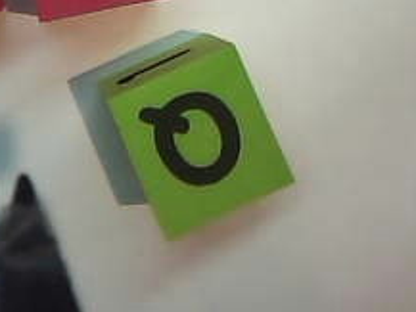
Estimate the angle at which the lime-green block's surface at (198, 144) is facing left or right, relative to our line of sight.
Right by 11 degrees
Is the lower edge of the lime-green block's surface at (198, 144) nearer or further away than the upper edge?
Further away
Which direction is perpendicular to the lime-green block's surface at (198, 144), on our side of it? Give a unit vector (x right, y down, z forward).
x=0.19, y=0.18, z=-0.97
